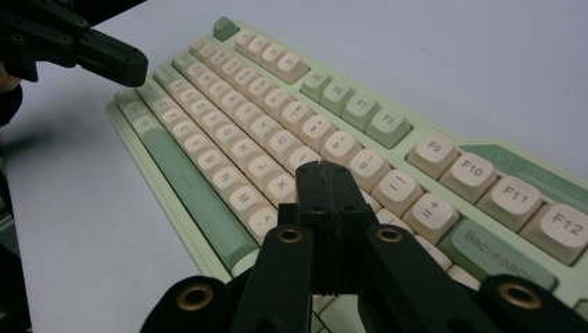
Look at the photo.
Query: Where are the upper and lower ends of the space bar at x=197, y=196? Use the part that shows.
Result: x=150, y=129 and x=243, y=260
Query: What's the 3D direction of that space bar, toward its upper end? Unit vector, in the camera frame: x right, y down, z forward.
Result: [-0.62, -0.56, 0.55]
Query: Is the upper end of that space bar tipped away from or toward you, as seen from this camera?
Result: Away.
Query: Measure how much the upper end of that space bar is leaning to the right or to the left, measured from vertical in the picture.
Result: 35 degrees left.
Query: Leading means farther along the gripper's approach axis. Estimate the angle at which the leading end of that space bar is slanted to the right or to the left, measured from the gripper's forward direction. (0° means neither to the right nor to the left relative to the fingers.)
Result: 41 degrees left.
